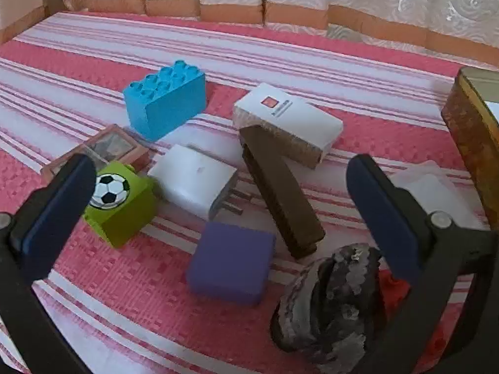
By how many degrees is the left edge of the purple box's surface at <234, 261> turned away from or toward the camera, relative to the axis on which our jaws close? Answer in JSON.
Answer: {"direction": "away", "degrees": 3}
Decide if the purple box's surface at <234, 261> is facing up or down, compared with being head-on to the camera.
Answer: up
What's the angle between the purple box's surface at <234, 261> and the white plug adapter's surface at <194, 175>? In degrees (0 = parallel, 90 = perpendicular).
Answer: 3 deg
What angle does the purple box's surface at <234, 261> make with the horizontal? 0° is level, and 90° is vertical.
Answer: 3 deg
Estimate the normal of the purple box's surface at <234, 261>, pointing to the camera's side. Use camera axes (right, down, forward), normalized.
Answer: (0.03, -0.58, -0.81)
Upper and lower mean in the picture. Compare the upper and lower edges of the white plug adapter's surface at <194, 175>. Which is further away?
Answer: the upper edge
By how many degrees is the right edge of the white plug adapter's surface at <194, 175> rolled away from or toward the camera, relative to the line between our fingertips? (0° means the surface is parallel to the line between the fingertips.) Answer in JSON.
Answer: {"direction": "toward", "degrees": 1}
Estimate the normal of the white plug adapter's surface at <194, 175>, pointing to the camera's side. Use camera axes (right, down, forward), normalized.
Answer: (0.07, -0.56, -0.82)
